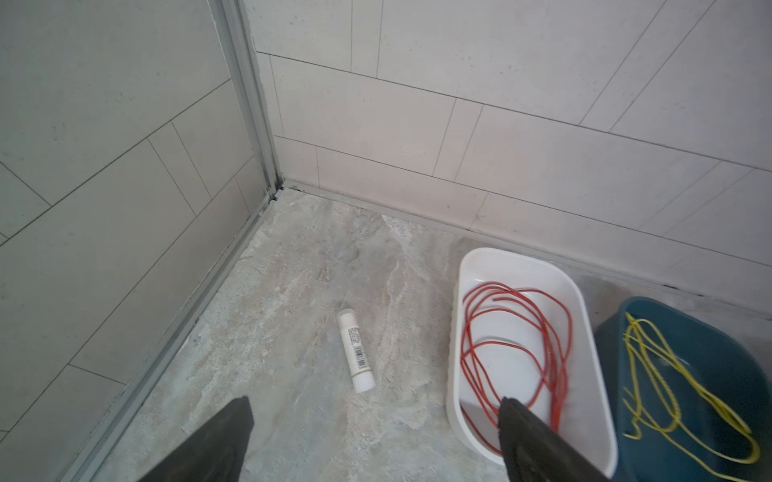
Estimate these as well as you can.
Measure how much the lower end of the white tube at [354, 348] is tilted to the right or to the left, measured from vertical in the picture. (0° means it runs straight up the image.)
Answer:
16° right
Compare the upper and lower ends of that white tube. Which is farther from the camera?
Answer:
upper
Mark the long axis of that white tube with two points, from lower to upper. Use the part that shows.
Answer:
[366, 391] and [343, 309]
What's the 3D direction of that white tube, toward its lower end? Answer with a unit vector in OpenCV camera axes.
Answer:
(0.36, 0.76, -0.55)
